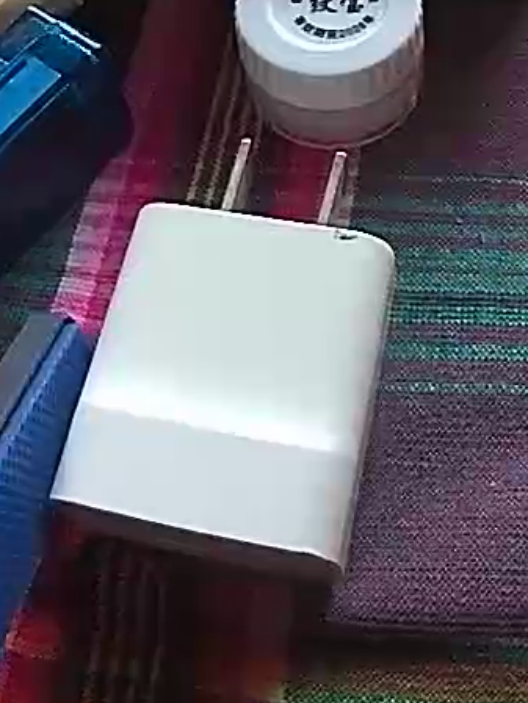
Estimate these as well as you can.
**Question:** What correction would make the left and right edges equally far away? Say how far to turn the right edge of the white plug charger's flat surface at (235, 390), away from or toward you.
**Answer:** Turn it away from me by 8°.

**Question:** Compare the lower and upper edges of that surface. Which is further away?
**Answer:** Upper.

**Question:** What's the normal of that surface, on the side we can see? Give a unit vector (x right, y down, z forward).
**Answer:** [-0.10, -0.38, -0.92]

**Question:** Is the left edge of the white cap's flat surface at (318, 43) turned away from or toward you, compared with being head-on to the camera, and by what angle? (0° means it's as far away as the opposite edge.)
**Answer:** Away by 4°.

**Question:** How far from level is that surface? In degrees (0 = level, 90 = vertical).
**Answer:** 1°.

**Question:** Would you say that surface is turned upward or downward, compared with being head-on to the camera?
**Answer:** Up.

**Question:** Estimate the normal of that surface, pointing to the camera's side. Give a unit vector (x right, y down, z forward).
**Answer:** [-0.11, -0.36, -0.93]

